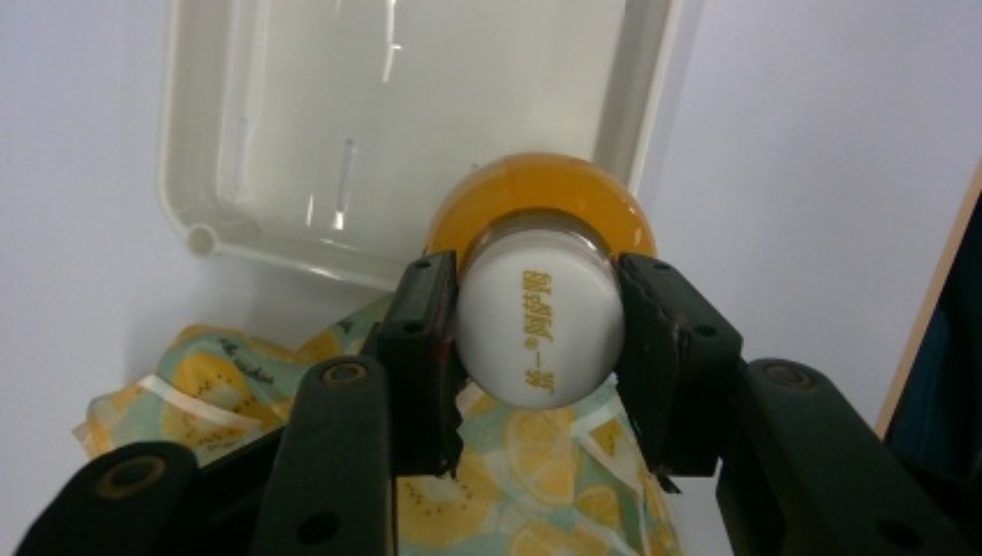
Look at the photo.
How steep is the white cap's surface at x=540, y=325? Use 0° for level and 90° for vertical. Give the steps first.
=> Normal (right, down, forward): (-0.07, 0.23, -0.97)
Up: (-0.07, 0.20, -0.98)
Result: 1 degree.
